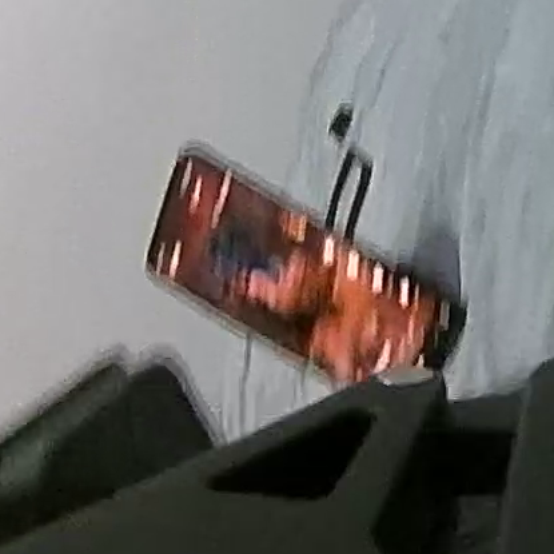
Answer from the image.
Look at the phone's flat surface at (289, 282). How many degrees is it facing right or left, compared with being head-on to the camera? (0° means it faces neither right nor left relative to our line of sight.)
Left by 17°.
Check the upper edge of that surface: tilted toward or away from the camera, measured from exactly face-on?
Toward.
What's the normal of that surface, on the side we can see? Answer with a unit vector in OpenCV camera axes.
(-0.31, 0.21, -0.93)
